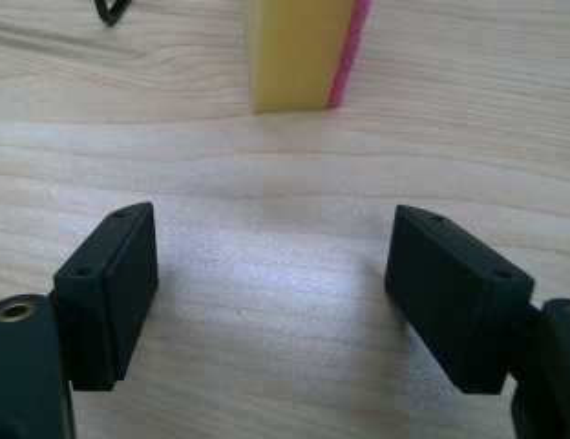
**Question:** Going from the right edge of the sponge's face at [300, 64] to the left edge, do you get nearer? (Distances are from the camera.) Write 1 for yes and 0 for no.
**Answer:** 1

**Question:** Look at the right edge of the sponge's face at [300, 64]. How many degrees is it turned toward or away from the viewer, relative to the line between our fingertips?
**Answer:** 2° away

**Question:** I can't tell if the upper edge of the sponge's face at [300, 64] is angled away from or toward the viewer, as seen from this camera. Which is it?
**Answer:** toward

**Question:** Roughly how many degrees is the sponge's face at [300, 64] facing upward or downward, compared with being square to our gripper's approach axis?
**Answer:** 43° down

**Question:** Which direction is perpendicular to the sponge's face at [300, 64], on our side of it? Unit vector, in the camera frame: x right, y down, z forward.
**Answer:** x=0.09, y=0.88, z=-0.47

